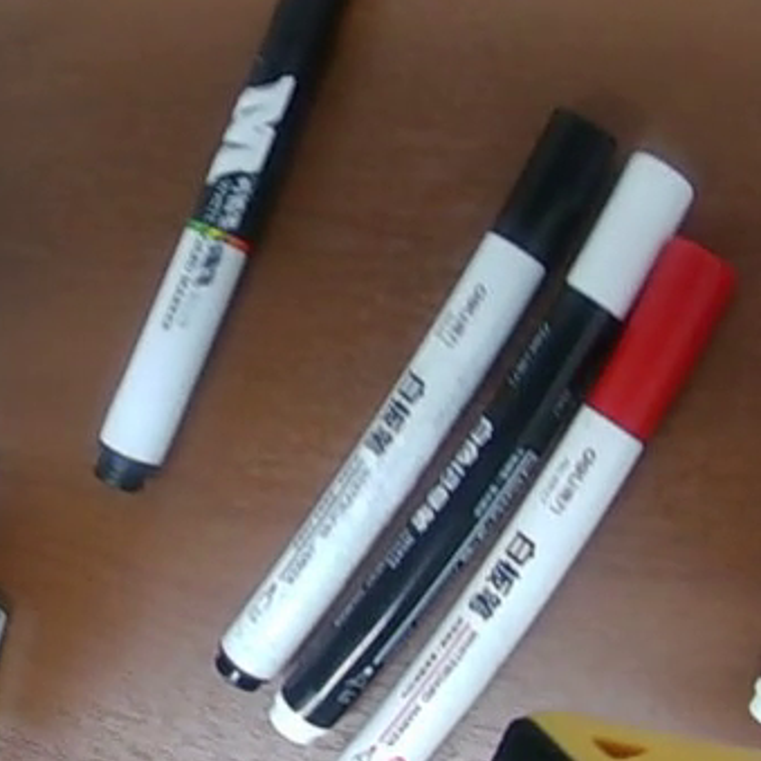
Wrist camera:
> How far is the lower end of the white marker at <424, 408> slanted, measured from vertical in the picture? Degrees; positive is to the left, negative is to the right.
33
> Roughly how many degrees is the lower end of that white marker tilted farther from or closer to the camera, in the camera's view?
Farther from the camera by 7°
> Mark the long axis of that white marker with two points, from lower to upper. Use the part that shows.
<230, 682> and <590, 121>
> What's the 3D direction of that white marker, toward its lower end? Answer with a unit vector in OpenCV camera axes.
(-0.54, 0.84, 0.11)
